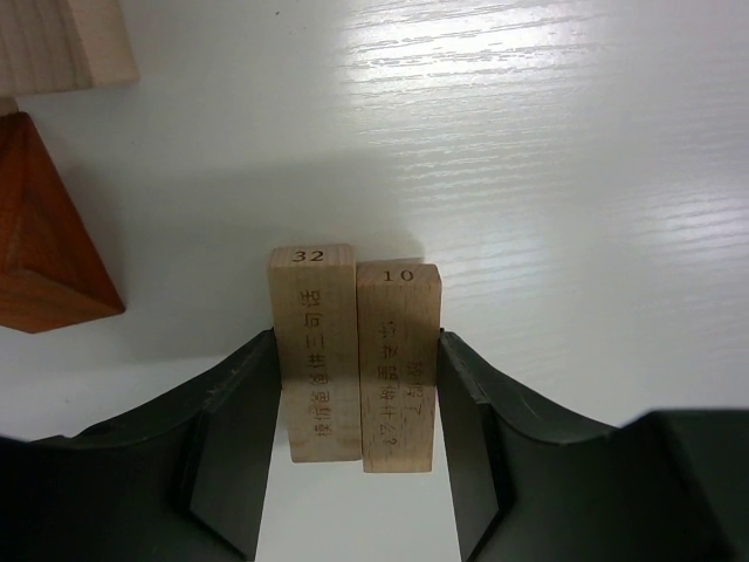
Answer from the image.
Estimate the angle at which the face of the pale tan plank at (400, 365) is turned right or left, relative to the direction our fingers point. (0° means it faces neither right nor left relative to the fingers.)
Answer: 4° right
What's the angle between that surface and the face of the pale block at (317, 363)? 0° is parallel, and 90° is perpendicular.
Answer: 2°
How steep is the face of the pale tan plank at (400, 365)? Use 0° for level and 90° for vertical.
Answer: 6°
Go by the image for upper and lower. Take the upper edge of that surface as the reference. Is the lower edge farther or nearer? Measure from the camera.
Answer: farther
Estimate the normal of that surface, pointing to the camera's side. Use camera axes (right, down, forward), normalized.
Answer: (0.05, 0.44, -0.90)
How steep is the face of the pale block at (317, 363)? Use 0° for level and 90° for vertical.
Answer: 4°
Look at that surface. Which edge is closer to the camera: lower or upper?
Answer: upper
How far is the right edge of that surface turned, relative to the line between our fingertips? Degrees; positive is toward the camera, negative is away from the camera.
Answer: -5
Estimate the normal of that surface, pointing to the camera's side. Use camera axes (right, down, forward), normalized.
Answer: (0.09, 0.44, -0.89)
